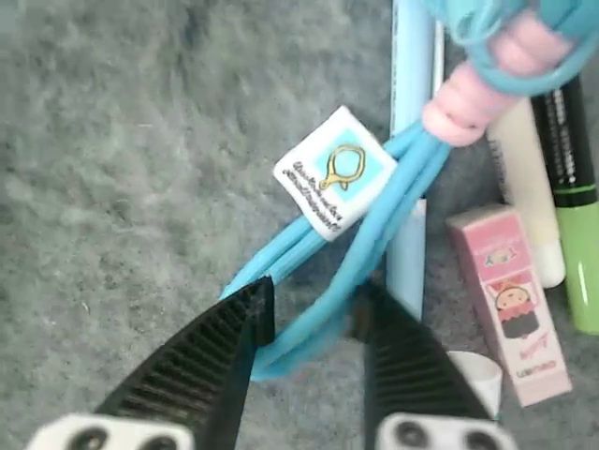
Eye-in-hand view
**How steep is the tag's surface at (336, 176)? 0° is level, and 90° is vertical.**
7 degrees.

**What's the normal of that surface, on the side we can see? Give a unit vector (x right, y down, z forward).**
(-0.14, 0.13, -0.98)

